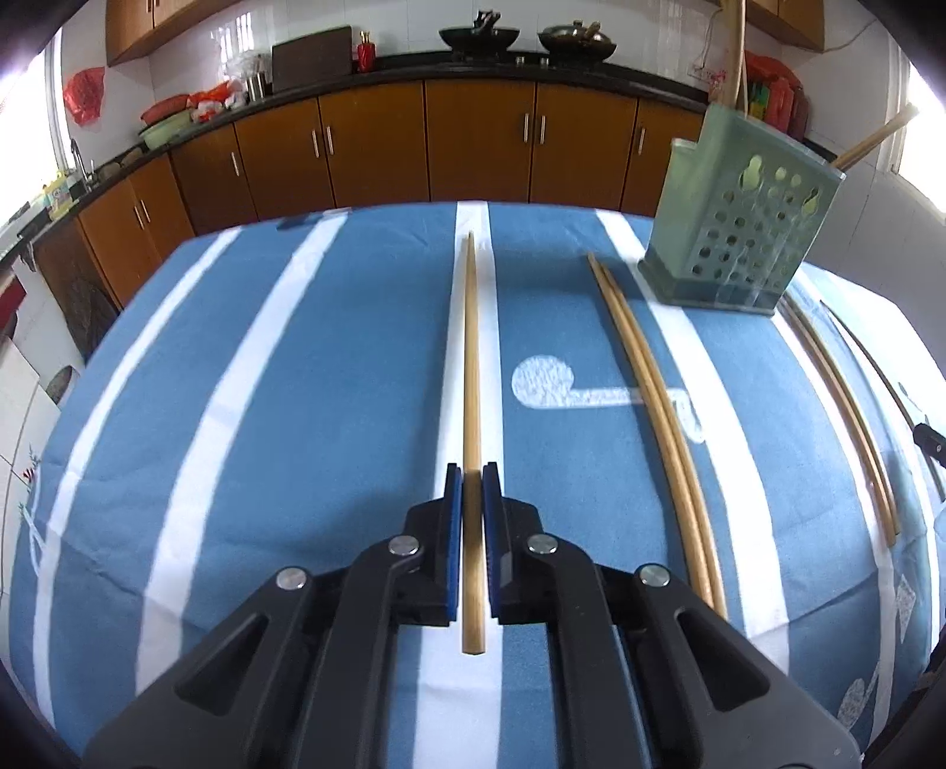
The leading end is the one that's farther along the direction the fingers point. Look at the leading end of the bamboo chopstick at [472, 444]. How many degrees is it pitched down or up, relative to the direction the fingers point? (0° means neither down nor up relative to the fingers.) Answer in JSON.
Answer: {"direction": "up", "degrees": 28}
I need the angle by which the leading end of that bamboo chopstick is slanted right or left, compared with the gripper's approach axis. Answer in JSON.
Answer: {"direction": "none", "degrees": 0}
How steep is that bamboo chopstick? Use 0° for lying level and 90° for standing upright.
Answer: 8°
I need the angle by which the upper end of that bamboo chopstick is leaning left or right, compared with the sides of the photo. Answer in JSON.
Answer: {"direction": "left", "degrees": 1}
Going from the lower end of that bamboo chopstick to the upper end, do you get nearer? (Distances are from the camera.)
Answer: No
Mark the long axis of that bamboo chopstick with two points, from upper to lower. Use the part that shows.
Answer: [470, 232] and [474, 654]
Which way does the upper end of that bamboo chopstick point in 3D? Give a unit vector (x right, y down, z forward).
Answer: [-0.01, -0.68, 0.73]
